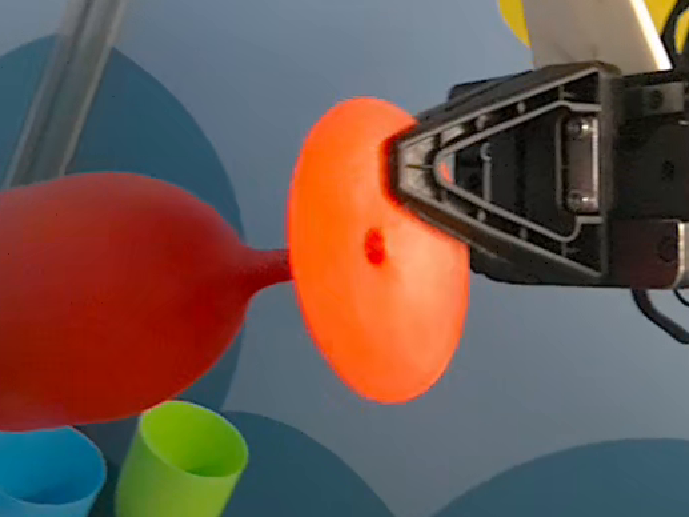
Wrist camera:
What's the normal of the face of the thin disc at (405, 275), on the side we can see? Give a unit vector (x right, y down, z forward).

[0.67, -0.11, -0.73]

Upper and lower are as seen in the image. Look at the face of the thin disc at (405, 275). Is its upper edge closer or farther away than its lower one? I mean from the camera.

farther away

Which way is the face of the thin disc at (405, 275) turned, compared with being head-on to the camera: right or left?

right

